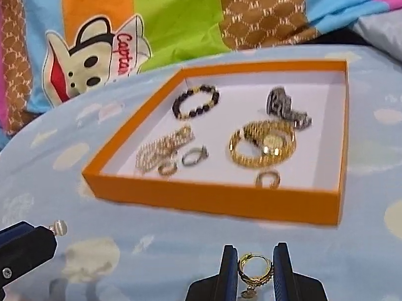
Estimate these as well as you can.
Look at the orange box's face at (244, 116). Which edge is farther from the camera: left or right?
left
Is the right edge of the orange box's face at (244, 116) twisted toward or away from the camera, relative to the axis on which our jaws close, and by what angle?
toward by 9 degrees
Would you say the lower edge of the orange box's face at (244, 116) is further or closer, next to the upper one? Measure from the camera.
closer
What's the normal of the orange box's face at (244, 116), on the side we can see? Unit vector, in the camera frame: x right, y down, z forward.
[-0.27, -0.78, -0.57]
